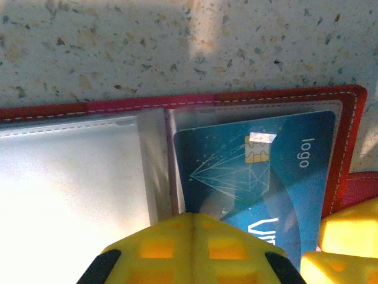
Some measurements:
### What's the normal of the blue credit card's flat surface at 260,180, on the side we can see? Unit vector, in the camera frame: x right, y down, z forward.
x=0.11, y=0.40, z=-0.91

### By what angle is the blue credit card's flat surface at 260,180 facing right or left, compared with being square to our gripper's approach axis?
7 deg right

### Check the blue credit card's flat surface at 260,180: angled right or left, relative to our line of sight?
right

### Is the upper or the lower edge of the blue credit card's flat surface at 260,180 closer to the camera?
upper

